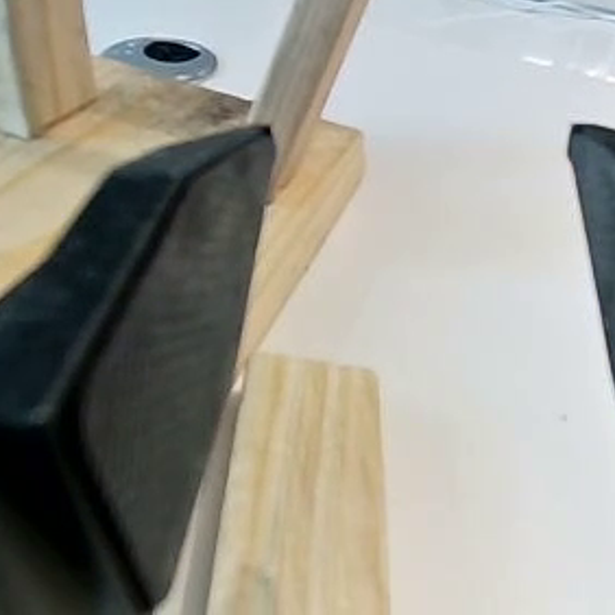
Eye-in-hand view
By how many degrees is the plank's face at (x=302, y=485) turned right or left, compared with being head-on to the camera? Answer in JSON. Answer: {"direction": "right", "degrees": 4}
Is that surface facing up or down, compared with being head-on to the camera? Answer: up
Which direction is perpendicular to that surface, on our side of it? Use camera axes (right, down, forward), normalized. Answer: [0.07, -0.71, -0.70]
